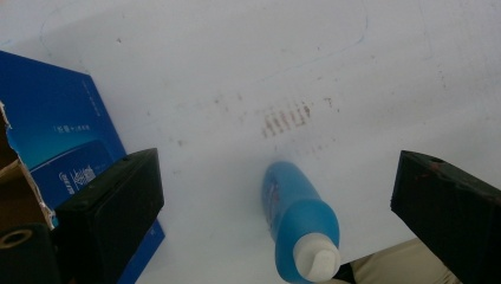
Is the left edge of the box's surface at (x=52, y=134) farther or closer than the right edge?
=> closer
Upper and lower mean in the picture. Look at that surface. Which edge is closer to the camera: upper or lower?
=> the lower edge
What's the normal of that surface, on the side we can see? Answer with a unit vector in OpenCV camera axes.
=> (0.93, -0.36, 0.02)
